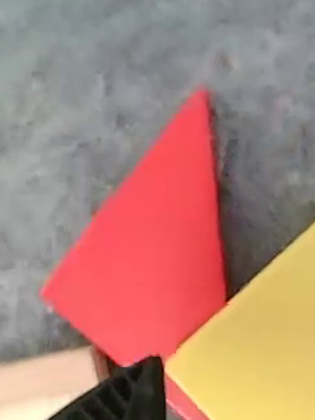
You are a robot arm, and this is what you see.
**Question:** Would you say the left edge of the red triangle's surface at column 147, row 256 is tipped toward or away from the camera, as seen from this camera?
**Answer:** away

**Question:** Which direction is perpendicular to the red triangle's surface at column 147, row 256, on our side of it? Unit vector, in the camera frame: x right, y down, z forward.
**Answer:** x=-0.29, y=-0.14, z=-0.95

